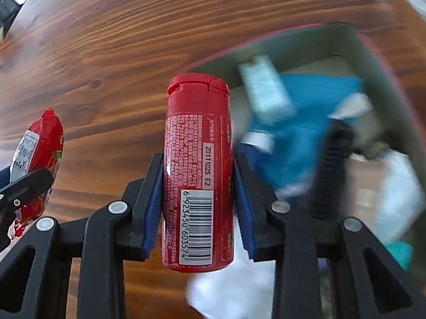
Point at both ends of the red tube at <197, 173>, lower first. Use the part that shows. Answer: <200, 272> and <194, 73>
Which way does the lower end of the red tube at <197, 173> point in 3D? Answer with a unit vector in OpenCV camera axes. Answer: (0.04, 0.99, -0.16)
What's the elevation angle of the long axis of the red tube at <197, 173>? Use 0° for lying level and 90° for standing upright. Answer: 6 degrees
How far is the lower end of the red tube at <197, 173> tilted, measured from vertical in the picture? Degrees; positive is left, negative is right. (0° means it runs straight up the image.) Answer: -2
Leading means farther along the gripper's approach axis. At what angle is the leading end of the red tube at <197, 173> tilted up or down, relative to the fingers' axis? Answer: 51 degrees up
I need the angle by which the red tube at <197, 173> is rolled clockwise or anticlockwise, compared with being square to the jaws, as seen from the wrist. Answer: 2 degrees anticlockwise
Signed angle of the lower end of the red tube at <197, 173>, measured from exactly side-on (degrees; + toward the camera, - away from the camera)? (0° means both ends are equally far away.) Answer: 7
